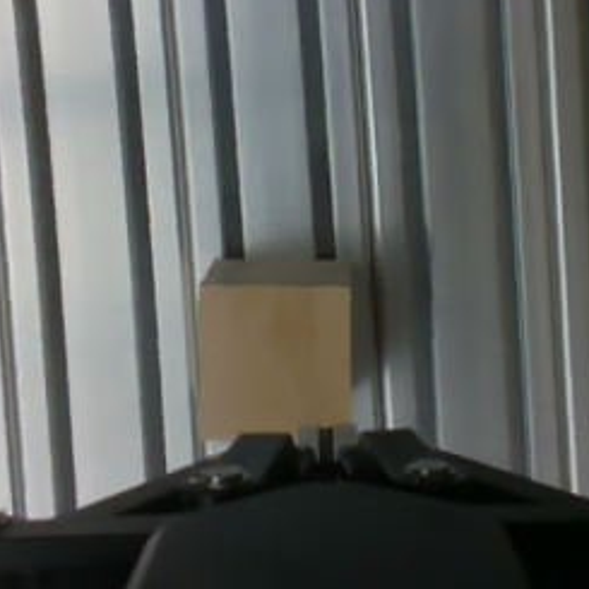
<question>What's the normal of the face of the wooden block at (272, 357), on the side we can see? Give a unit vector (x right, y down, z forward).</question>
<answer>x=-0.01, y=0.16, z=-0.99</answer>
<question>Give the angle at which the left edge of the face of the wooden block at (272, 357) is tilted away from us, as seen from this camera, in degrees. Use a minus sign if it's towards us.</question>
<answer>2</answer>
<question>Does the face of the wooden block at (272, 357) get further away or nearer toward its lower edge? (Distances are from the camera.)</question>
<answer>further away</answer>
